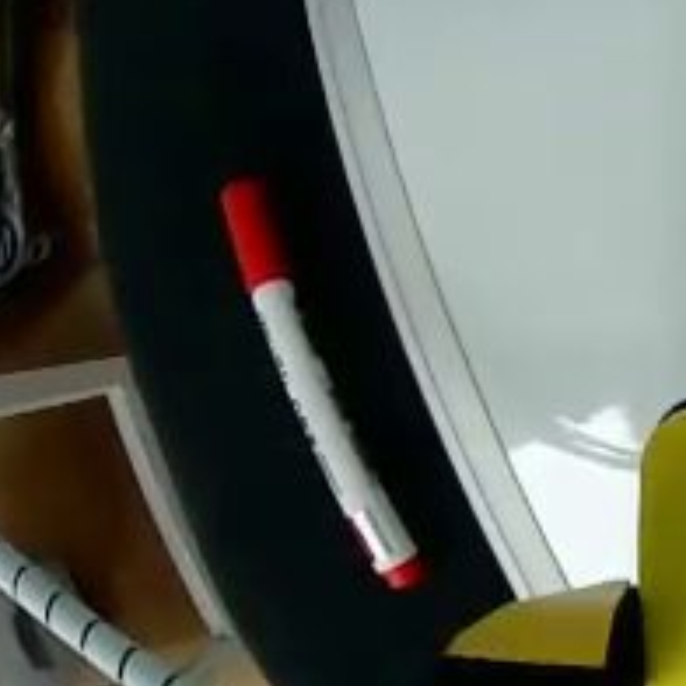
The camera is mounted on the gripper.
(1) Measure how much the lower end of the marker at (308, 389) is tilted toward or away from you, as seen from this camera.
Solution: toward me by 7°
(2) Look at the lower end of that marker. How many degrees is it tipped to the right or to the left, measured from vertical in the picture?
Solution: to the right by 23°
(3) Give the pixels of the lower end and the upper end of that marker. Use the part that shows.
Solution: (408, 587) and (235, 180)
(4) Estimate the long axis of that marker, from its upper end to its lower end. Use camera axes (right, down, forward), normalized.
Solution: (0.40, 0.91, -0.15)
